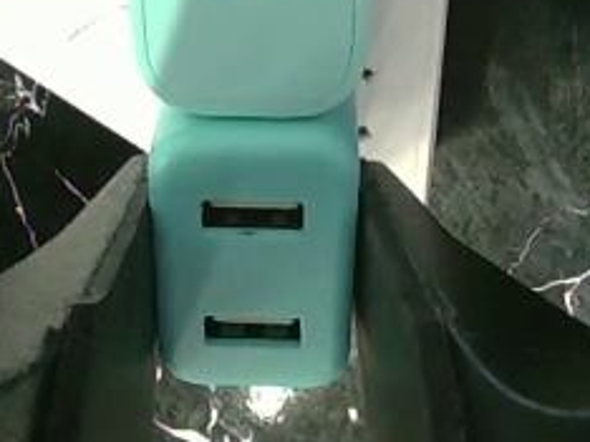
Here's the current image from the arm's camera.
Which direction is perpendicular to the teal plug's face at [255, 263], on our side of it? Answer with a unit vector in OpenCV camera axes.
x=-0.01, y=0.54, z=-0.84
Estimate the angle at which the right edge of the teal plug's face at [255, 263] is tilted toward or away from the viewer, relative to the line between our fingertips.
2 degrees toward the viewer
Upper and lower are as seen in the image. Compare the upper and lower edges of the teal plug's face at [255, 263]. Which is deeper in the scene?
The lower edge
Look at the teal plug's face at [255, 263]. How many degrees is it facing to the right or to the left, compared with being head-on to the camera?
3 degrees to the left
